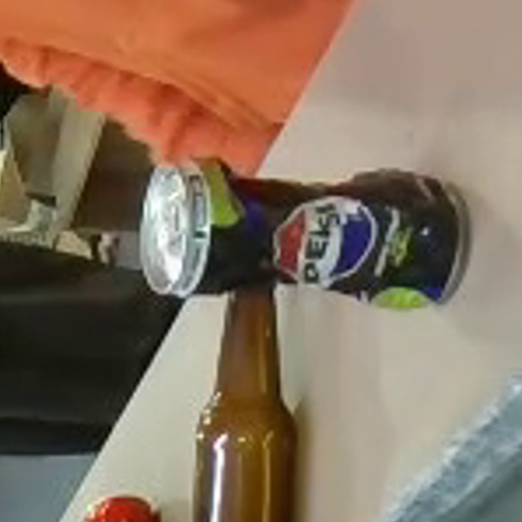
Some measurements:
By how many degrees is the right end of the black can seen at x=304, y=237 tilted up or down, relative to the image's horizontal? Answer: Down by 3°.
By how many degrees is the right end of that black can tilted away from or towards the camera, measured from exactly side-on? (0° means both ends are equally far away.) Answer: Away by 27°.
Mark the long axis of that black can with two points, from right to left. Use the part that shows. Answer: x=467, y=247 and x=141, y=232
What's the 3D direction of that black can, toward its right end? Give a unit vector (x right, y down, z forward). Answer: x=0.91, y=0.02, z=0.42
